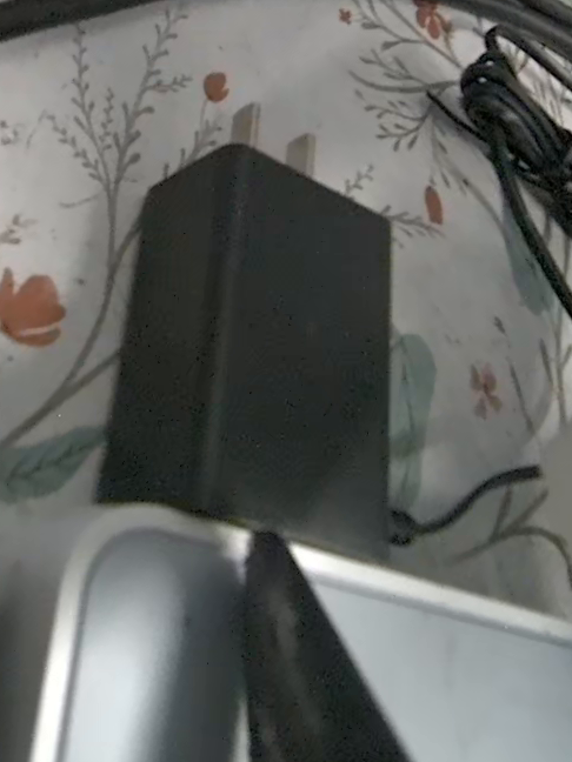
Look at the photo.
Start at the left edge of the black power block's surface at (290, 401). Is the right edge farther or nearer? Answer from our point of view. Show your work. Normal (right, down, forward): x=0.67, y=-0.13, z=-0.73
Result: farther
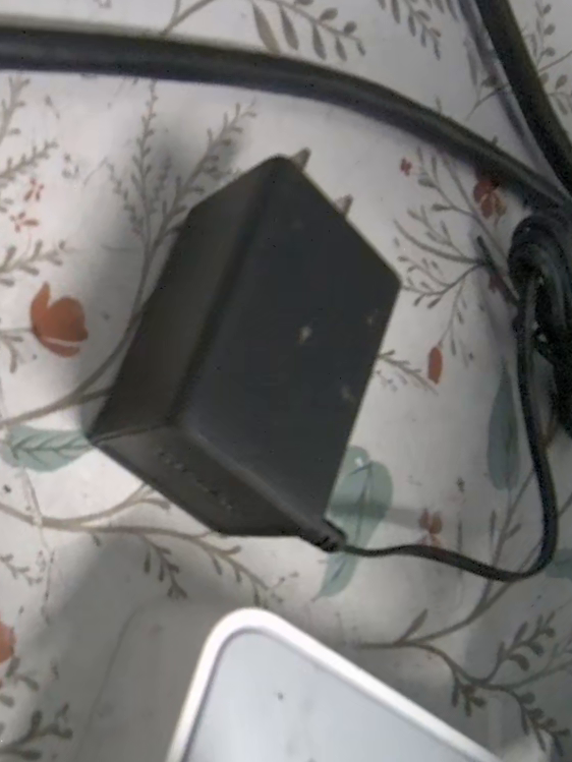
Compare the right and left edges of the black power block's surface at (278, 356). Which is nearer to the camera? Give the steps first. Normal (right, down, forward): x=0.70, y=-0.17, z=-0.69
Result: left
